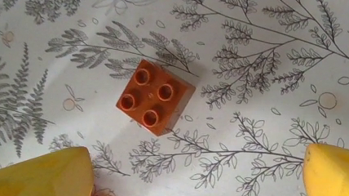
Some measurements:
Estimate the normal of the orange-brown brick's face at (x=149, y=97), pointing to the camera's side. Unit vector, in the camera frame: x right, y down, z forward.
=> [-0.29, -0.02, -0.96]
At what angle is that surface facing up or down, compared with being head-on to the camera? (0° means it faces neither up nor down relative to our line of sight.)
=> up by 1 degree
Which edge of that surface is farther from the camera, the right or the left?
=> left
